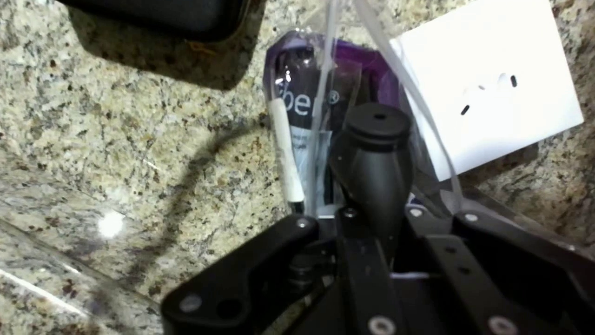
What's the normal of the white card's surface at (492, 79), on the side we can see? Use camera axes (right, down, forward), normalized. [-0.05, 0.14, -0.99]
